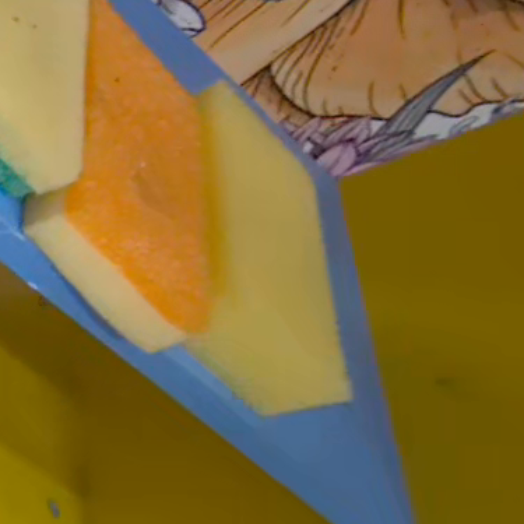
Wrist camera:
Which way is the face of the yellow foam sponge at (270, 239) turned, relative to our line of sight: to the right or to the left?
right
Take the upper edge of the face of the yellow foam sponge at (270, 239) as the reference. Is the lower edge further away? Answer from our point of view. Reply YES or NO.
NO
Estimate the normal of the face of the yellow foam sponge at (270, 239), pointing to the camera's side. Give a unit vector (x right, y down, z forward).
x=0.88, y=-0.36, z=-0.30
